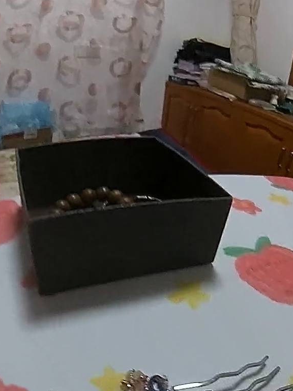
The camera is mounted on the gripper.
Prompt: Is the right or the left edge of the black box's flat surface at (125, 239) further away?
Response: The right edge.

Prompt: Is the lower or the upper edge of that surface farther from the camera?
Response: The lower edge.

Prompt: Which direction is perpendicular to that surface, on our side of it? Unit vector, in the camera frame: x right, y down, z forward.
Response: x=0.38, y=0.47, z=-0.80

